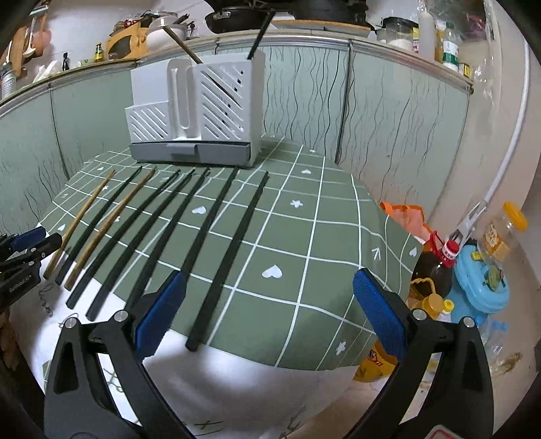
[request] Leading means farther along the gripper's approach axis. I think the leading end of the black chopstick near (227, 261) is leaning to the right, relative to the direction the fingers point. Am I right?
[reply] Yes
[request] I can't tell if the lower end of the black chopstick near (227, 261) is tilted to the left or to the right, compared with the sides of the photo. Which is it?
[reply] Left
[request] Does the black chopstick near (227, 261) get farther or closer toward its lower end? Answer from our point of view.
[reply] Closer
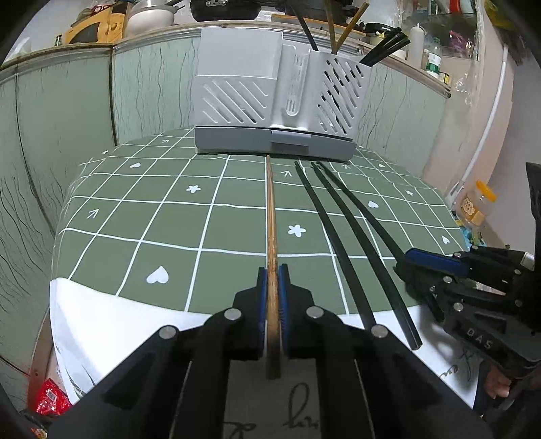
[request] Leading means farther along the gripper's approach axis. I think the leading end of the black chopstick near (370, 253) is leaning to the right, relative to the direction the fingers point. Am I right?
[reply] No
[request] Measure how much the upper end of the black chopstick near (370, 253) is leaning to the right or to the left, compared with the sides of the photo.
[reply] Left by 29°
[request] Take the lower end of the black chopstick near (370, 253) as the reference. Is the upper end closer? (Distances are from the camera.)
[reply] No
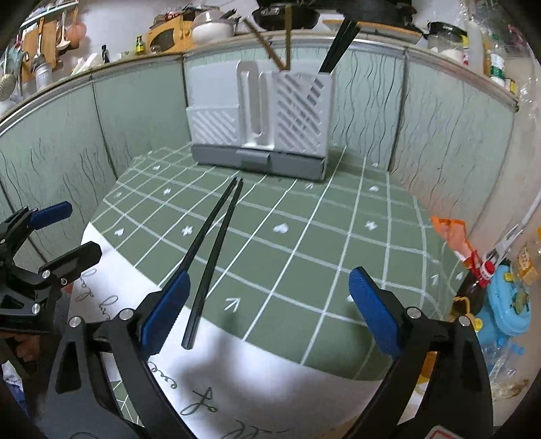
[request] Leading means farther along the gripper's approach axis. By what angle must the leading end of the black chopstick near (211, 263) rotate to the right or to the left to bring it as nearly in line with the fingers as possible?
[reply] Turn it left by 7°
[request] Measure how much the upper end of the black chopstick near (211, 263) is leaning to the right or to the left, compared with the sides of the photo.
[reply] Right by 18°
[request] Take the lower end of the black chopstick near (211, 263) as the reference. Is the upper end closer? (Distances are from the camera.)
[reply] No
